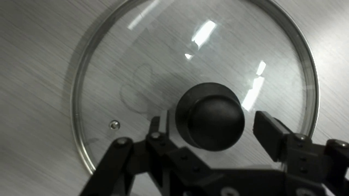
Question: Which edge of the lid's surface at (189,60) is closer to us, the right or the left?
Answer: the left edge

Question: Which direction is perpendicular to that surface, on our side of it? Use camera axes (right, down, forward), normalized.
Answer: x=0.10, y=0.17, z=-0.98

